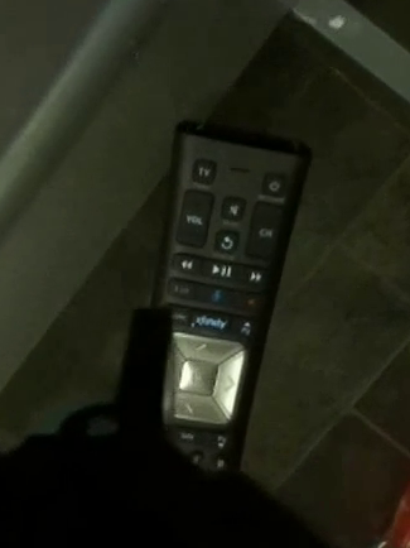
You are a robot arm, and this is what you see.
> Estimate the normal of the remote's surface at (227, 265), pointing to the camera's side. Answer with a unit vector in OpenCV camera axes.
(0.01, 0.25, -0.97)
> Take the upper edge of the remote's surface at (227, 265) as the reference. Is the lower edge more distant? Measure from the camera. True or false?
true
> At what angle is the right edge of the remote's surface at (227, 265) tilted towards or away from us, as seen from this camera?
away from us by 2 deg
